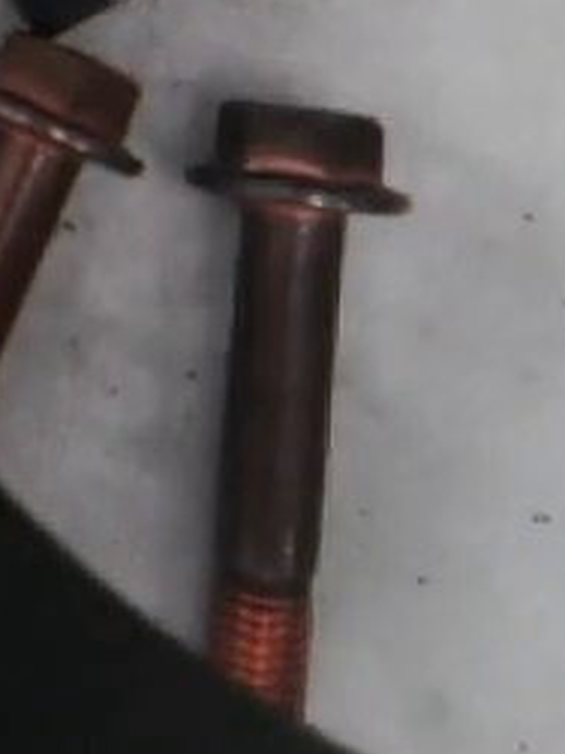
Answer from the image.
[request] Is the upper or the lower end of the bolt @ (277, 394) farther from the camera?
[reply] Lower
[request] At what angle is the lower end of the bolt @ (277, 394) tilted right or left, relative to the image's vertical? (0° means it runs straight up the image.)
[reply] Left by 3 degrees
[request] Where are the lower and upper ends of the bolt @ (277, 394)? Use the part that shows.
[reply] (258, 706) and (294, 106)
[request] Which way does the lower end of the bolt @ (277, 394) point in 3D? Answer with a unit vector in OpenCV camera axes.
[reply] [-0.10, 0.97, 0.21]
